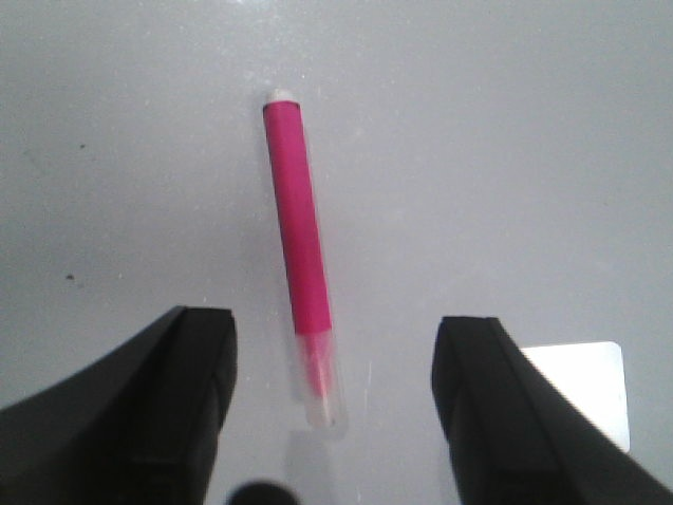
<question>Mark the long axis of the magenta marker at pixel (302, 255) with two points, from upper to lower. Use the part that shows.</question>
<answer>(279, 89) and (326, 426)</answer>
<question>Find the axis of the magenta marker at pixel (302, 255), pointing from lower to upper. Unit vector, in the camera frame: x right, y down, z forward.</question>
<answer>(-0.14, -0.99, -0.06)</answer>
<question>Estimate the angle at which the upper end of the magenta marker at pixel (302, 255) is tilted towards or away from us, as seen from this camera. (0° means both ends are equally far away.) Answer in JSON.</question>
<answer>{"direction": "towards", "degrees": 4}</answer>
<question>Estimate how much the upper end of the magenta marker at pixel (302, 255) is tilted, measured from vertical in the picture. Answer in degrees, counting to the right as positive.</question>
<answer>-8</answer>
